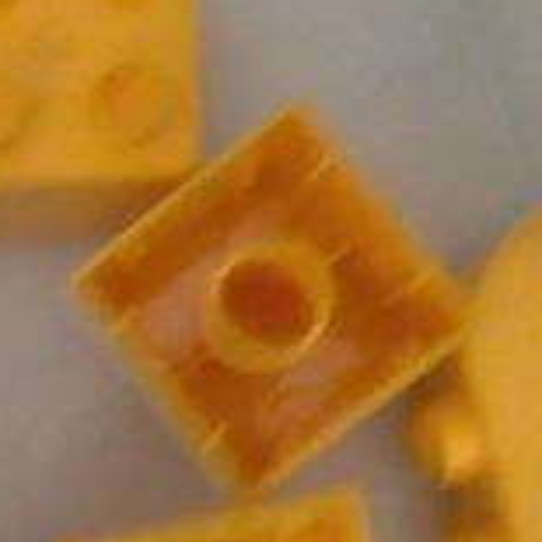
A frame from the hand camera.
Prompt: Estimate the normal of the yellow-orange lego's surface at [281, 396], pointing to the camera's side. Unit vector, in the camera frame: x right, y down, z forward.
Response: x=0.16, y=-0.09, z=-0.98

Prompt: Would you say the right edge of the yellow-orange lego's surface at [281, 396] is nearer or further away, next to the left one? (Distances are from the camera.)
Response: Further away

